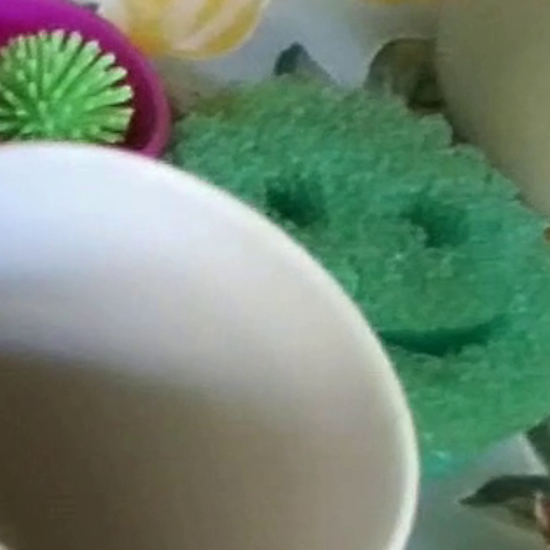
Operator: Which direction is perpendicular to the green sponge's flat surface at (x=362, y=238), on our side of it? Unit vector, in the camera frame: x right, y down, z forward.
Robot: x=0.58, y=-0.55, z=-0.60
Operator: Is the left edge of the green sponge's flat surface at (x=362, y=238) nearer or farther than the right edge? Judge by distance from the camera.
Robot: Nearer
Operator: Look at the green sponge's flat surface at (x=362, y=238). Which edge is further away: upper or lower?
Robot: The upper edge
